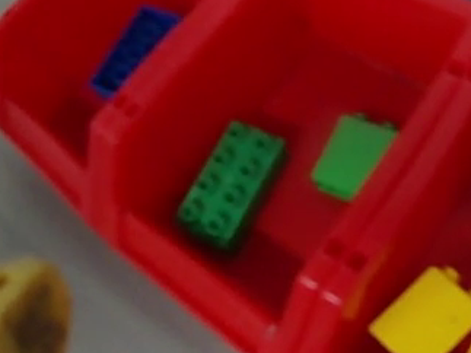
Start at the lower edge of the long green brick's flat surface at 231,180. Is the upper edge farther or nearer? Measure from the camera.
farther

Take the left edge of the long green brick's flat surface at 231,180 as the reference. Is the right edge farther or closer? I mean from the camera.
closer

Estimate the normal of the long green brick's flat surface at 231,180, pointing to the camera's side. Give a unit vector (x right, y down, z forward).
[-0.22, -0.33, -0.92]

